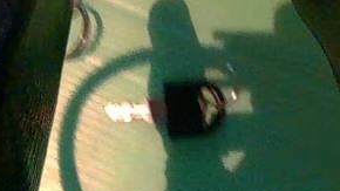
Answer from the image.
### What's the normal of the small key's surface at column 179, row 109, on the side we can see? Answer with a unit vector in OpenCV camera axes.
[-0.04, -0.07, -1.00]

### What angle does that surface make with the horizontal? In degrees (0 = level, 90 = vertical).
3°

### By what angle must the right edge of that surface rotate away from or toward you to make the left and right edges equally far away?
Turn it away from me by 1°

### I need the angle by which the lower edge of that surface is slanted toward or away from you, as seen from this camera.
Toward me by 3°

